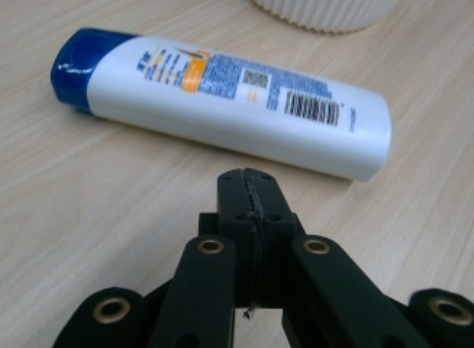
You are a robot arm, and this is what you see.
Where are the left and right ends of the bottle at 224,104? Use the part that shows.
52,59 and 389,147
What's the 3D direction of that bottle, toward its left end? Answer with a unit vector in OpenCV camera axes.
[-0.97, -0.25, -0.06]
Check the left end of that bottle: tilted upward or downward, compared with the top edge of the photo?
upward
